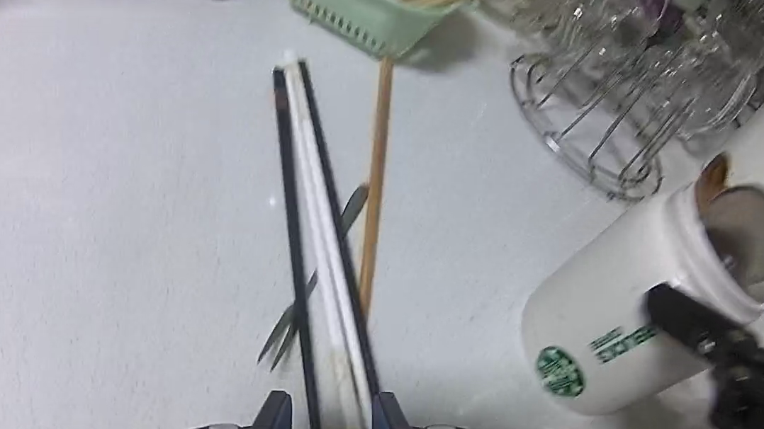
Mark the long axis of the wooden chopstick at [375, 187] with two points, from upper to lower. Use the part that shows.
[387, 56] and [362, 318]
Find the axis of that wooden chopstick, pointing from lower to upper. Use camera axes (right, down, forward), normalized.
x=0.07, y=-0.79, z=0.61
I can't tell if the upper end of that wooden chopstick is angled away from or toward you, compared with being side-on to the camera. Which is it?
Away.
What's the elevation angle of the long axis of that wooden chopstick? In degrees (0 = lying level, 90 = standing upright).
1°.
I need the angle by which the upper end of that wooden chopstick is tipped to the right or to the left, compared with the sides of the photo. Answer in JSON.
{"direction": "right", "degrees": 5}
